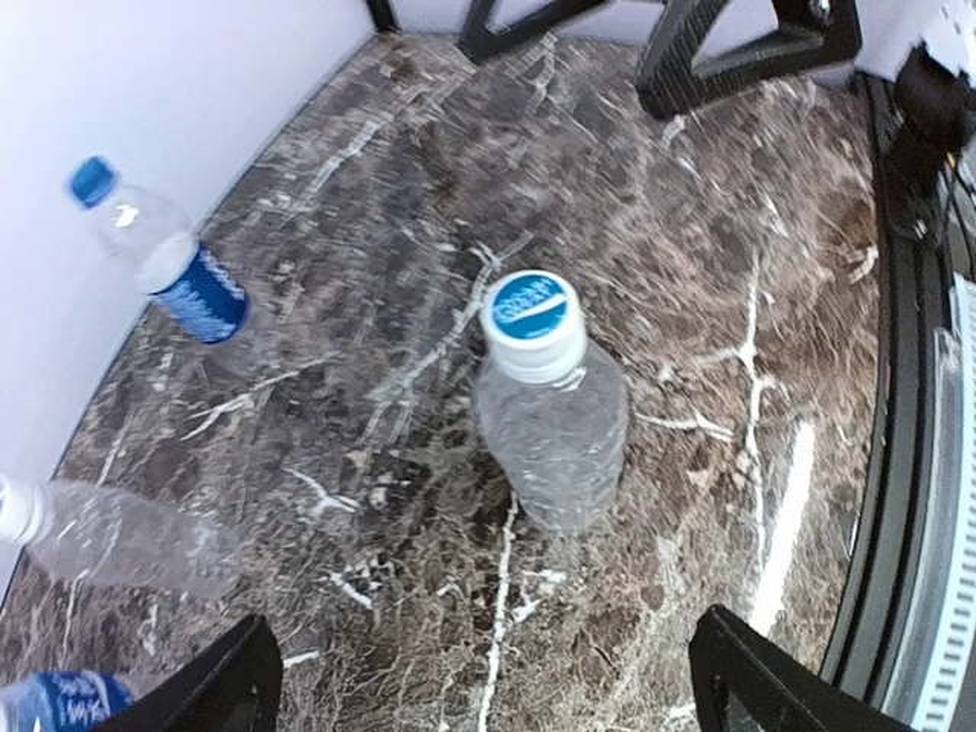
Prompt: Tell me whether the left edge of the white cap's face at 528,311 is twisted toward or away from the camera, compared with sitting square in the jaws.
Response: away

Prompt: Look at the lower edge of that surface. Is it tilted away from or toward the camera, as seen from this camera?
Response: toward

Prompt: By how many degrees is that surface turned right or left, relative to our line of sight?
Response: left by 10 degrees

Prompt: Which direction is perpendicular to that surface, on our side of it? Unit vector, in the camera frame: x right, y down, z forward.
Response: [-0.21, -0.48, -0.85]

